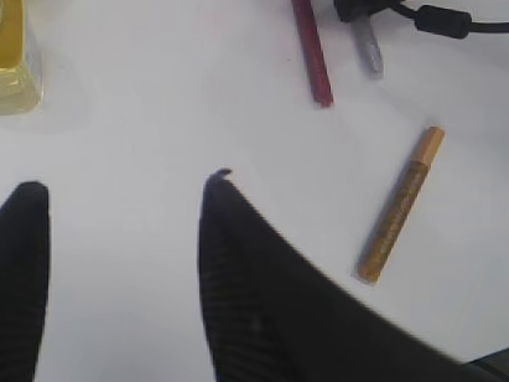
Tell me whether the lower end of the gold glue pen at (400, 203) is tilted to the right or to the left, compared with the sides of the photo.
To the left.
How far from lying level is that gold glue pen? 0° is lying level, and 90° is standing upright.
1 deg.
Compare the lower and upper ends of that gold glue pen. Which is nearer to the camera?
The lower end.
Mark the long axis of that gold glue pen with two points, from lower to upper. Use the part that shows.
(361, 280) and (439, 126)
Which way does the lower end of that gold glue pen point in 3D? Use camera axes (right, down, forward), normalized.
[-0.50, 0.85, -0.18]
